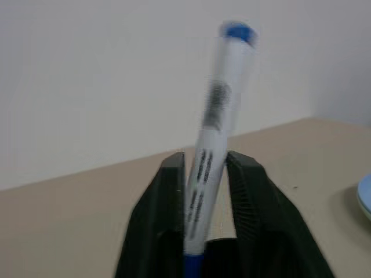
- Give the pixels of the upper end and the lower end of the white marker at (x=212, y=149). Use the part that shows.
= (x=239, y=22) and (x=184, y=277)
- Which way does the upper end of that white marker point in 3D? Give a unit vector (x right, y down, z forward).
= [0.20, -0.98, -0.07]
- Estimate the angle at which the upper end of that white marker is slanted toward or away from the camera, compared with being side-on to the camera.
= 7° toward the camera
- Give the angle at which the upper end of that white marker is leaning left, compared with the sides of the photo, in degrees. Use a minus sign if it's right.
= -12
